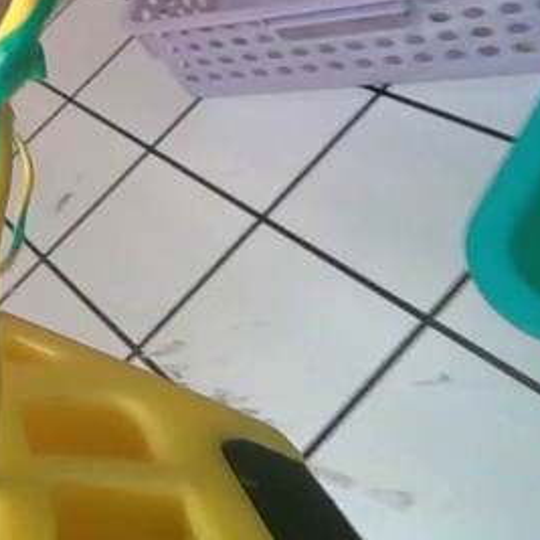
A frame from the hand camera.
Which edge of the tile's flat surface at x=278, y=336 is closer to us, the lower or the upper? Lower.
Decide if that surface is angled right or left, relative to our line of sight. Left.
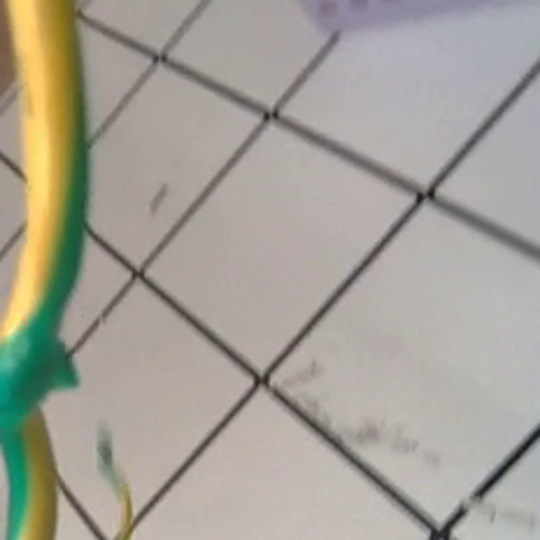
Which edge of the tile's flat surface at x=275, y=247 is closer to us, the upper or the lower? Lower.
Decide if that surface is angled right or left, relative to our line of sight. Left.
